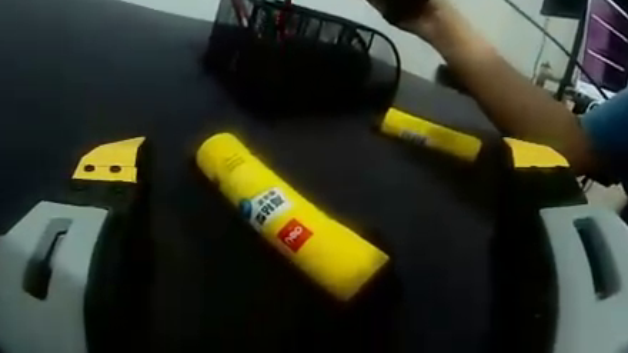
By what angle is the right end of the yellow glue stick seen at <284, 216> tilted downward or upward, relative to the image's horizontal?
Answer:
40° downward.
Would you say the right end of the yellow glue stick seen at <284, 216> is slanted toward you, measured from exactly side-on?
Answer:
Yes.
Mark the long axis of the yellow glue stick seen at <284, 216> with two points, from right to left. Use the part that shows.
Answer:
<373, 279> and <206, 140>
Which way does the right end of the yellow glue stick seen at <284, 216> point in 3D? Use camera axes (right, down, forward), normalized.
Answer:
x=0.72, y=0.54, z=-0.44
